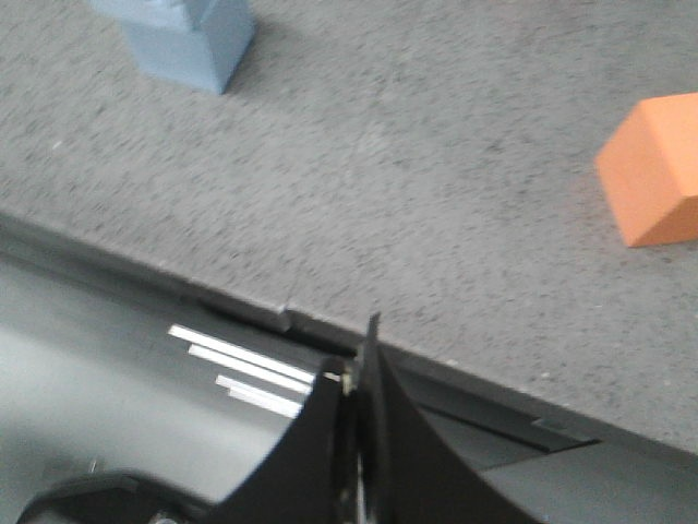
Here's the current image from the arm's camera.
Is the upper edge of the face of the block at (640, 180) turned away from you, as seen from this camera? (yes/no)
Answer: No.
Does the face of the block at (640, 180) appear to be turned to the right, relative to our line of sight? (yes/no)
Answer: No.
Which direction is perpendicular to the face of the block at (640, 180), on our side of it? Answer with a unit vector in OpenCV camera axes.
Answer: (-0.99, 0.13, -0.06)
